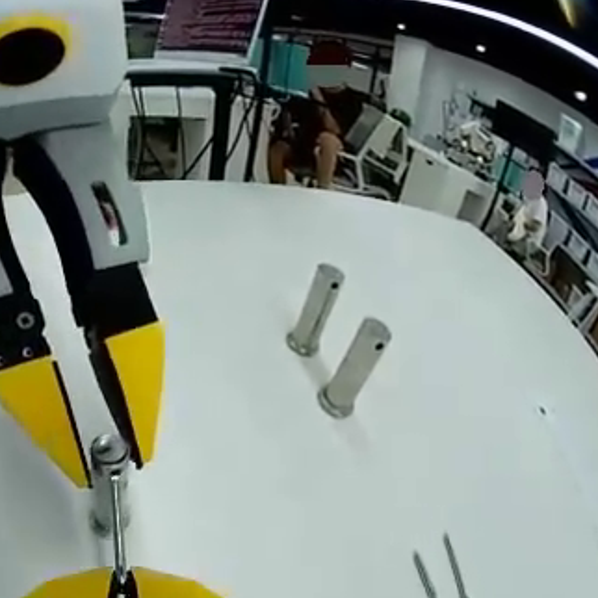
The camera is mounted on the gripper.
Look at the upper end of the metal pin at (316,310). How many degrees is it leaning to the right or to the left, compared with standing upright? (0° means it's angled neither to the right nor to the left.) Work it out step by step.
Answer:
Ends: upper (333,266); lower (297,353)
Axis, lower to upper (right, down, forward): [0.33, -0.81, -0.48]
Up: [0.31, -0.81, -0.50]
Result: 1 deg right
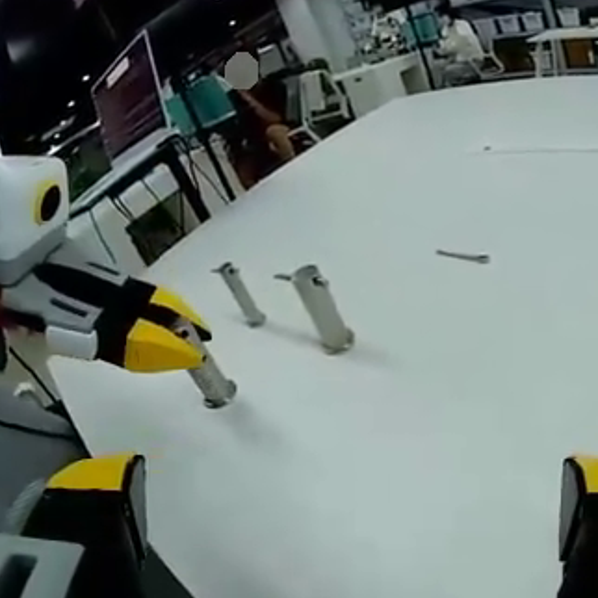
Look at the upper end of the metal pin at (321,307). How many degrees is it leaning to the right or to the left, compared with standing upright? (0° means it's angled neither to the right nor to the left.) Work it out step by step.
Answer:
Ends: upper (300,263); lower (343,351)
Axis, lower to upper (right, down, forward): [-0.40, -0.78, -0.49]
Up: [-0.40, -0.77, -0.50]
Result: 0 deg
